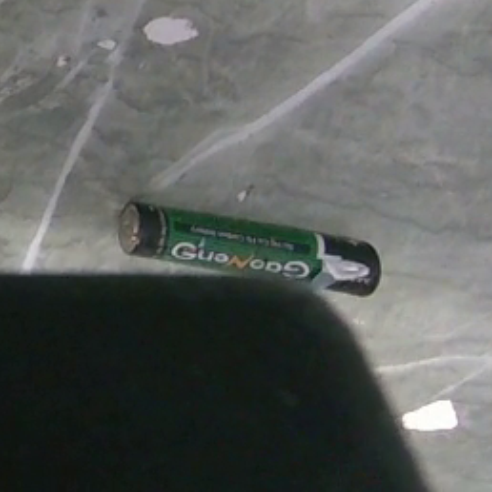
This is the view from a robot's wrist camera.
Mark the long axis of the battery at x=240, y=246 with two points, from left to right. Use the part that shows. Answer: x=118, y=225 and x=380, y=270
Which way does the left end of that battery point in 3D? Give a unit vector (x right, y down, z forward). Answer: x=-0.89, y=-0.12, z=-0.45
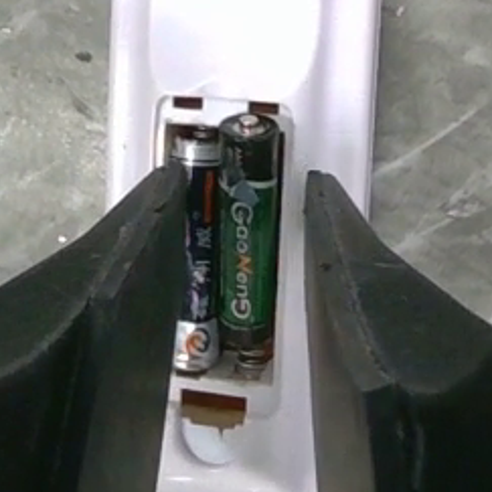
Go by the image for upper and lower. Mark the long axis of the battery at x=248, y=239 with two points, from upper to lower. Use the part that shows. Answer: x=250, y=112 and x=247, y=373
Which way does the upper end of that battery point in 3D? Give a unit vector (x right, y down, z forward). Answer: x=0.01, y=-0.91, z=-0.40
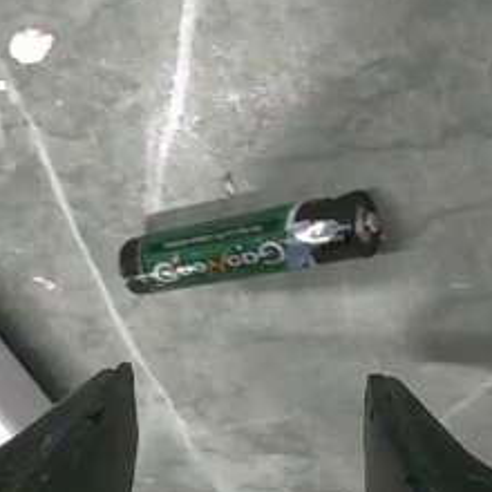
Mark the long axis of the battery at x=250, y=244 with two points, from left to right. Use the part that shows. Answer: x=120, y=267 and x=380, y=222
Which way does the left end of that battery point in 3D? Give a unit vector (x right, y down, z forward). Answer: x=-0.88, y=0.15, z=0.45
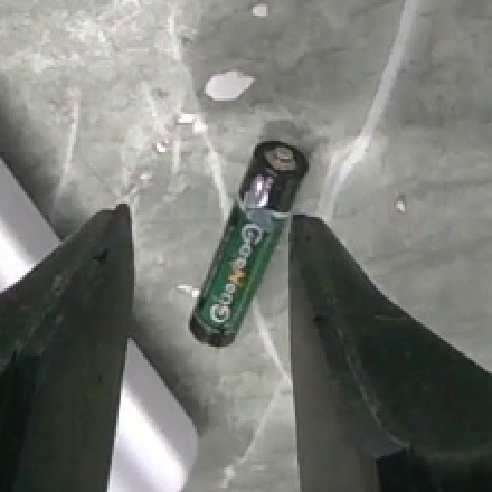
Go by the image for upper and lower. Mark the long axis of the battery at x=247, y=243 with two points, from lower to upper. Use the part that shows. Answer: x=206, y=344 and x=287, y=144
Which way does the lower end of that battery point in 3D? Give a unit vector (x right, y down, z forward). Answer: x=-0.31, y=0.76, z=0.58
